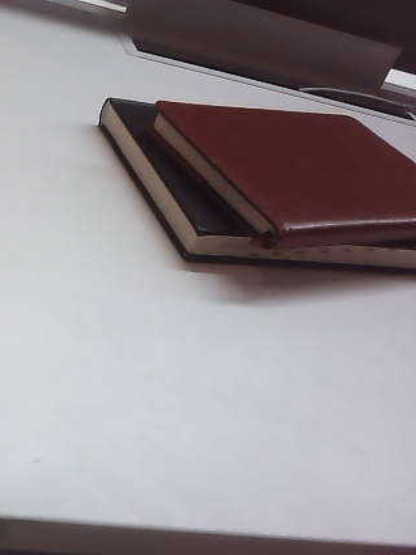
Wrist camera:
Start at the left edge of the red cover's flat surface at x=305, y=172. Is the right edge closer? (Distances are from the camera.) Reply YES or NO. NO
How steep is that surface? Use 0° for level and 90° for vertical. 1 deg
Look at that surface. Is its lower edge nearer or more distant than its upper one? Nearer
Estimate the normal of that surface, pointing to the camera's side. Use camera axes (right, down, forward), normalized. [0.44, -0.73, -0.52]
